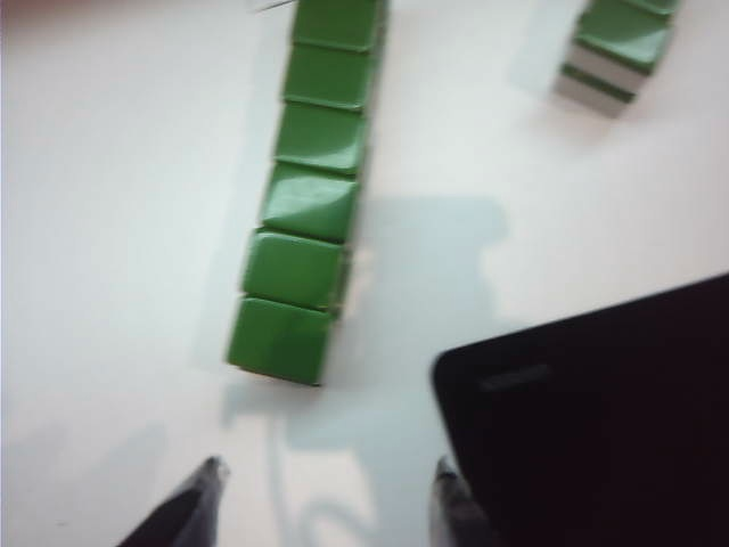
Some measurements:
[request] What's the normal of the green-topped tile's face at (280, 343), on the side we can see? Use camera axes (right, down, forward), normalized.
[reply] x=-0.05, y=-0.21, z=-0.98
